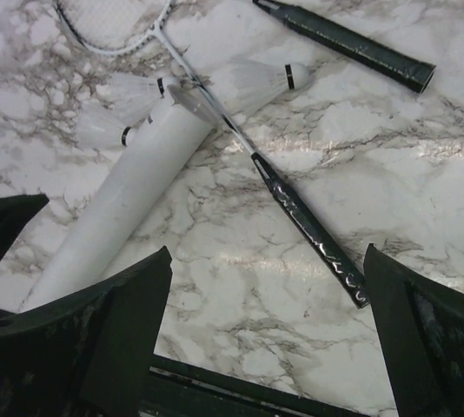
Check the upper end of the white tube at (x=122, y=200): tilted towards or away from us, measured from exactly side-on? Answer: towards
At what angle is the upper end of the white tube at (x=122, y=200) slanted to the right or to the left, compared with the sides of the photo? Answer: 36 degrees right
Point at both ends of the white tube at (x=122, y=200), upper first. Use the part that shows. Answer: (x=196, y=99) and (x=37, y=318)
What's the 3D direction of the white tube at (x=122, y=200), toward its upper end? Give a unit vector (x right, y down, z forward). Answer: (0.60, -0.69, -0.39)
